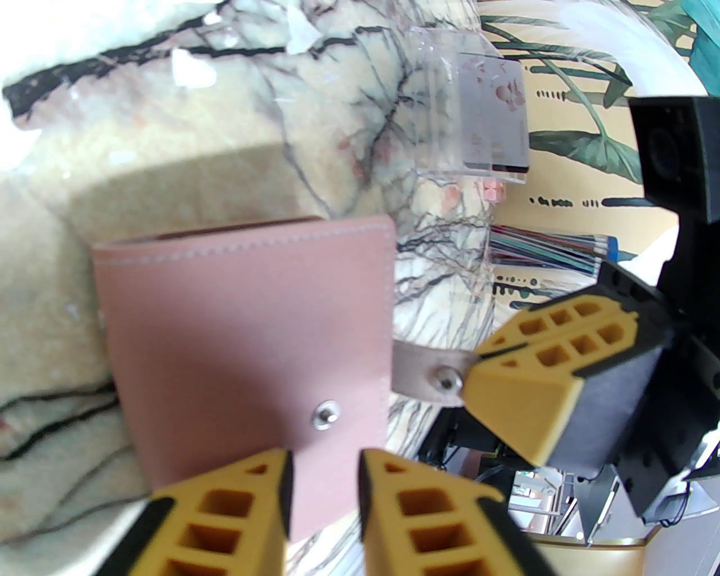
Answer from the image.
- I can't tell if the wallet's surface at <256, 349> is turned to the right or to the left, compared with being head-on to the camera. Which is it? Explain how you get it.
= Normal (right, down, forward): x=0.65, y=0.22, z=-0.73
Result: To the right
